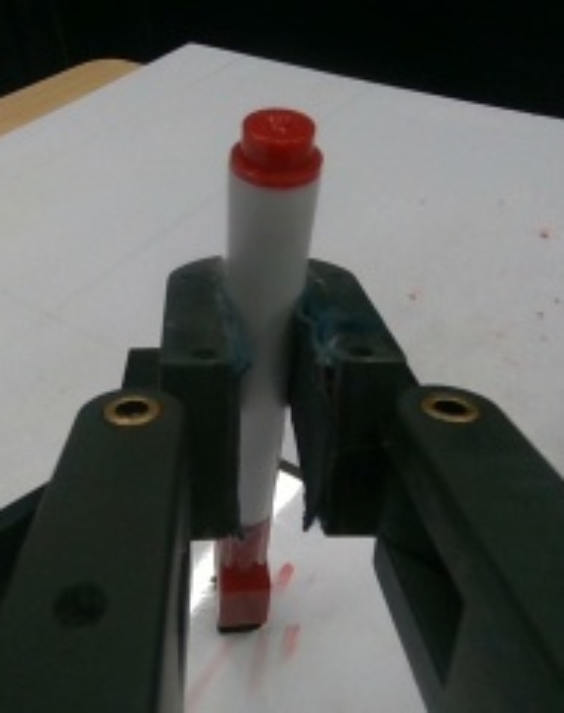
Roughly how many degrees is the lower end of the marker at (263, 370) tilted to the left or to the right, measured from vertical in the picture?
4 degrees left

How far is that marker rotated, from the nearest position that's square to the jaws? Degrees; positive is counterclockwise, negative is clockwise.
-2

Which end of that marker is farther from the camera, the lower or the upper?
Lower

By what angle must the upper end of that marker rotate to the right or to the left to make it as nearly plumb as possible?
Turn it 4 degrees left

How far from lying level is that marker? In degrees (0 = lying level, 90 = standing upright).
78 degrees

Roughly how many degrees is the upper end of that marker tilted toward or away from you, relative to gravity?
12 degrees away

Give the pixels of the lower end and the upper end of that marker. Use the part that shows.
(244, 633) and (280, 110)

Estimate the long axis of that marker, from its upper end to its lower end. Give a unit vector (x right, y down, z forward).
x=-0.07, y=0.86, z=0.51

